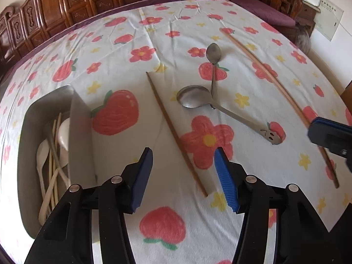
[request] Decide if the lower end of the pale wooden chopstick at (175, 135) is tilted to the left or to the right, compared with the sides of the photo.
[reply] right
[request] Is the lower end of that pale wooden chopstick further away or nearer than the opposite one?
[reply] nearer
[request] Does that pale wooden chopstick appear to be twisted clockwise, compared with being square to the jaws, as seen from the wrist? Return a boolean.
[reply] false
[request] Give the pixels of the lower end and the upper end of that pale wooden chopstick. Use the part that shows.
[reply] (206, 196) and (146, 72)
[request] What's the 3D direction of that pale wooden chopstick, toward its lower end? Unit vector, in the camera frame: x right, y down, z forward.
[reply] (0.40, 0.82, -0.41)
